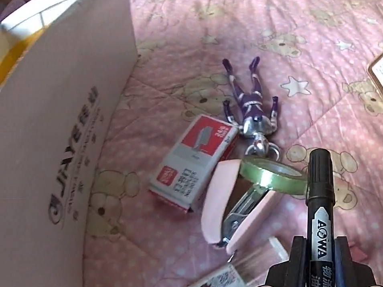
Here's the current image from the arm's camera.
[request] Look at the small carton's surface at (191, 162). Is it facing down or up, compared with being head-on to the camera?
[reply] Up
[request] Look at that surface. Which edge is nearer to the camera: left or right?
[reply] The right edge
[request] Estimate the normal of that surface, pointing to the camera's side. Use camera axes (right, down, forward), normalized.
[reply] [-0.21, -0.59, -0.78]
